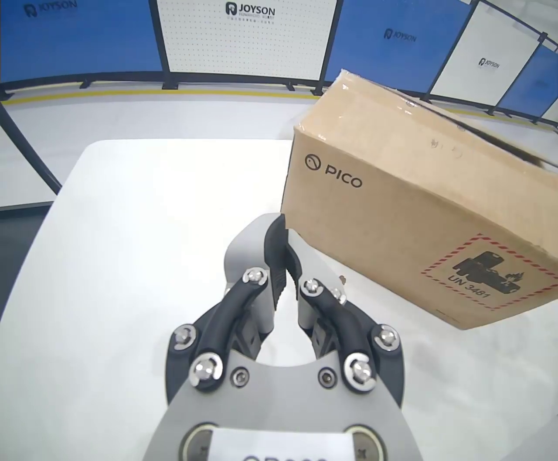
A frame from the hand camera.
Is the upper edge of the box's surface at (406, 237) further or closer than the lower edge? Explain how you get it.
Normal (right, down, forward): (-0.49, 0.67, -0.56)
Result: Closer
